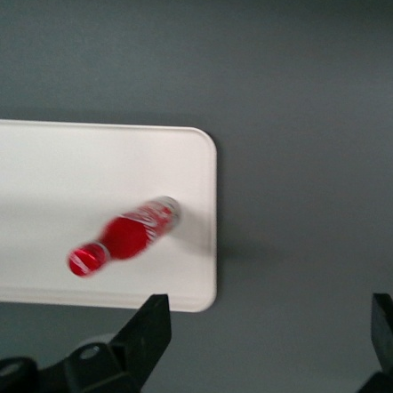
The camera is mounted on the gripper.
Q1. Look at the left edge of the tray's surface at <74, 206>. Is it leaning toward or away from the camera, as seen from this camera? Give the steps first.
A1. Normal (right, down, forward): x=-0.27, y=0.18, z=-0.94
Result: away from the camera

